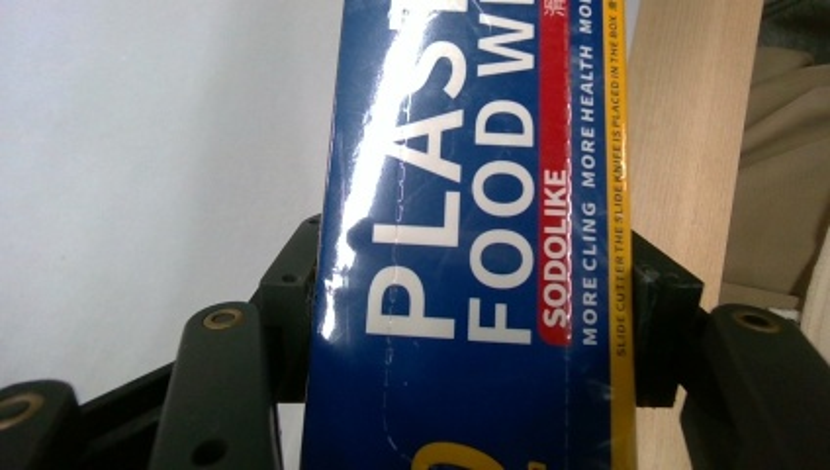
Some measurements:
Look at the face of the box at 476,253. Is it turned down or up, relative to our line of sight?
Up

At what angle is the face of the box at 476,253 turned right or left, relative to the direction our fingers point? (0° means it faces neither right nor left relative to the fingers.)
Left by 4°

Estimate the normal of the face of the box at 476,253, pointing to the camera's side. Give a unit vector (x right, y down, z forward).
x=-0.05, y=-0.20, z=-0.98

